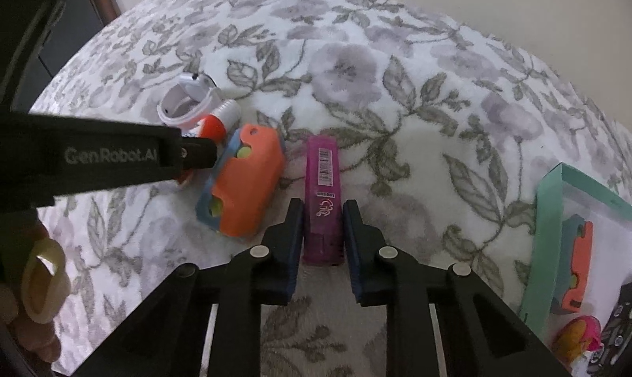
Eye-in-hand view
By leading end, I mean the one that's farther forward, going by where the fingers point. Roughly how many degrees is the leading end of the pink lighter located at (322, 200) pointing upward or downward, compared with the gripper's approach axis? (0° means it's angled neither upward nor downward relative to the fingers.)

Upward by 34 deg

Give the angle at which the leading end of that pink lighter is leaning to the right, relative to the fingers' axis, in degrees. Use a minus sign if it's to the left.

-1

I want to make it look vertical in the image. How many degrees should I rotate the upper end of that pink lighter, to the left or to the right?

Turn it to the right by 1 deg

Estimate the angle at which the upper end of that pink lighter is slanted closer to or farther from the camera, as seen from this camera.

Farther from the camera by 29 deg

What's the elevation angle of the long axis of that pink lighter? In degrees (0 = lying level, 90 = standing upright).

7 deg

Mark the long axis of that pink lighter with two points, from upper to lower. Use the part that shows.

(321, 135) and (323, 265)

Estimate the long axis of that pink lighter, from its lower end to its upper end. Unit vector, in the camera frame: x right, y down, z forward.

x=0.00, y=-0.87, z=0.50

